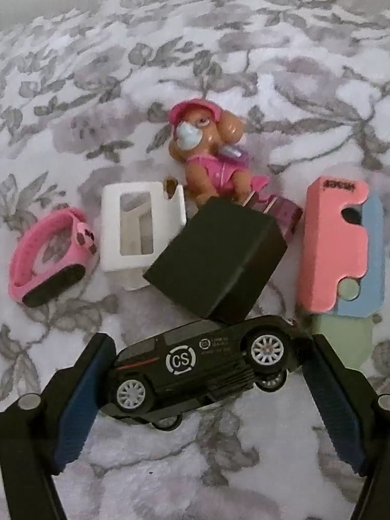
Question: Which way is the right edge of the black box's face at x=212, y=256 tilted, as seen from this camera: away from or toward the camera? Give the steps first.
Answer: Normal (right, down, forward): x=-0.28, y=-0.45, z=-0.85
Result: toward the camera

